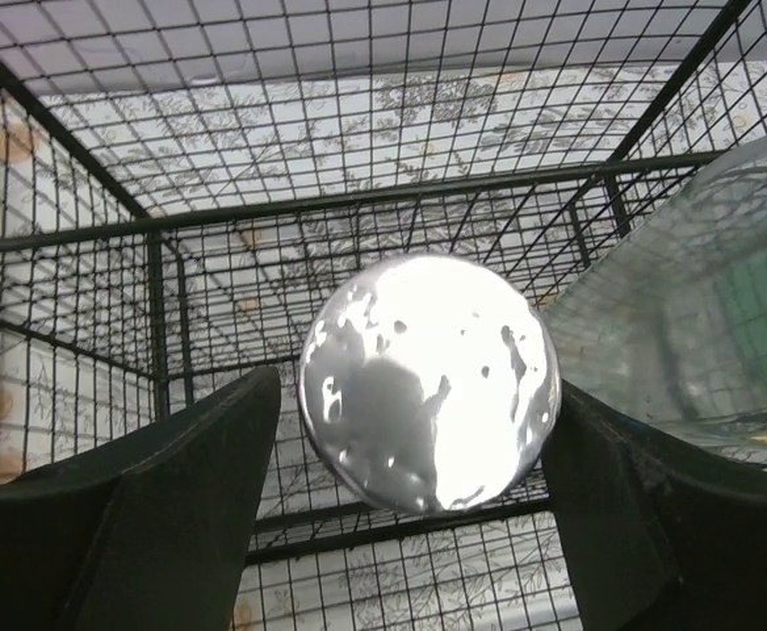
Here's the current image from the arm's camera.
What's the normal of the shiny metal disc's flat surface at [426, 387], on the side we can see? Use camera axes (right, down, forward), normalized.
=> [0.03, -0.29, -0.96]
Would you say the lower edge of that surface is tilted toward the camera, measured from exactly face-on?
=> yes
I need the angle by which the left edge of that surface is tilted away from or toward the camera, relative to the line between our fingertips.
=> toward the camera by 5°
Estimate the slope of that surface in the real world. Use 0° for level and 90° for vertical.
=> 2°
